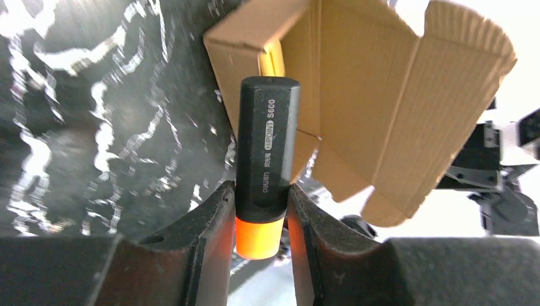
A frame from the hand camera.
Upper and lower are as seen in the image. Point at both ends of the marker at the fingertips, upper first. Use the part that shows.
(272, 76) and (257, 260)

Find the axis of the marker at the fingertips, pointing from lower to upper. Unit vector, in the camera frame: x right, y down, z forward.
(0.08, -0.90, -0.43)

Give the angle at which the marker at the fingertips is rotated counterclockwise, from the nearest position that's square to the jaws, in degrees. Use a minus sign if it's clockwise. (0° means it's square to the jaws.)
-4

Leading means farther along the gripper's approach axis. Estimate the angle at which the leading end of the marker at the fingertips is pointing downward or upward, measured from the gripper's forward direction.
upward by 66°

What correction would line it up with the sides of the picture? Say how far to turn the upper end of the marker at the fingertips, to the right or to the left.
turn it to the left by 5°

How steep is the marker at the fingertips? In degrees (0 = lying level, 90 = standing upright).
4°

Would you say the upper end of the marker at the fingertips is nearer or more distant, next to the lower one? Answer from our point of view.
nearer

